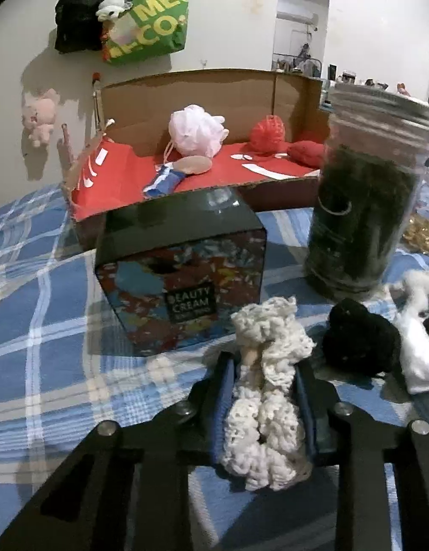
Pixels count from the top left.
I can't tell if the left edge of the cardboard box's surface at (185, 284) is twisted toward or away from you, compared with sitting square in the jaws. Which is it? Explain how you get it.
Normal (right, down, forward): x=0.26, y=0.65, z=-0.71
Line between the fingertips: x=0.99, y=0.00, z=-0.17
Result: Toward me.
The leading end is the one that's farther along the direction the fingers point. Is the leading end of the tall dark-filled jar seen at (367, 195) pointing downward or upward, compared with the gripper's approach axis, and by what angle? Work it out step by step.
Ends: lower (335, 299); upper (388, 90)
Axis, upper to lower (right, down, forward): x=0.07, y=0.76, z=0.65
Fingers: x=0.17, y=-0.19, z=0.97
Result: 61° downward.
